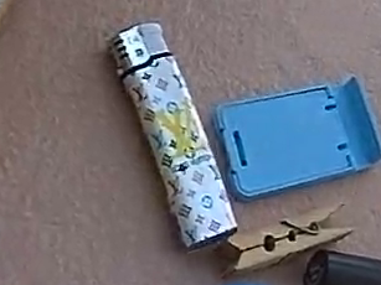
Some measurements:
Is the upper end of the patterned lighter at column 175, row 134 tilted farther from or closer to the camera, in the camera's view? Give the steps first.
Ends: upper column 131, row 26; lower column 211, row 243
Axis, lower to upper (right, down, forward): [-0.38, -0.89, 0.23]
Result: farther from the camera
